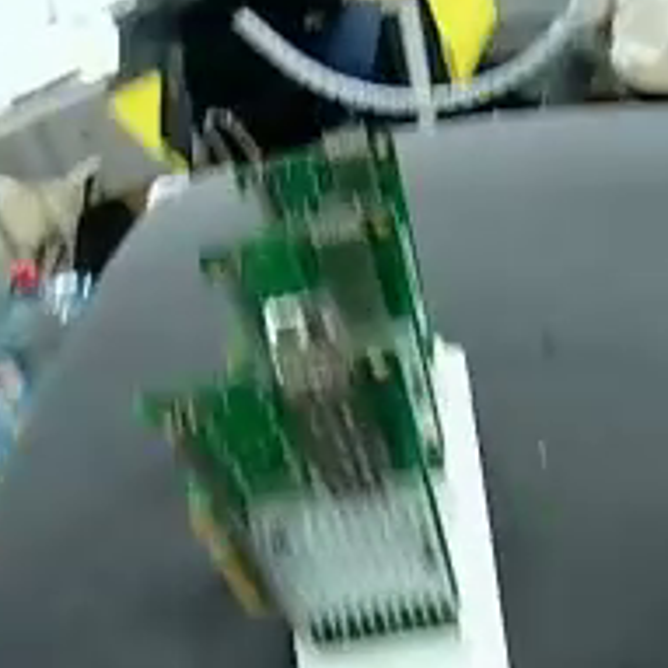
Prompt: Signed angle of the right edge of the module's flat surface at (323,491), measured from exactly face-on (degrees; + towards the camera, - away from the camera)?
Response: 1

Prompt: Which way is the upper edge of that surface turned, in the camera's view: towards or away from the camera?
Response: Towards

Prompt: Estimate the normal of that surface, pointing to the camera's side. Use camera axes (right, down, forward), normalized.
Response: x=-0.01, y=0.53, z=-0.85

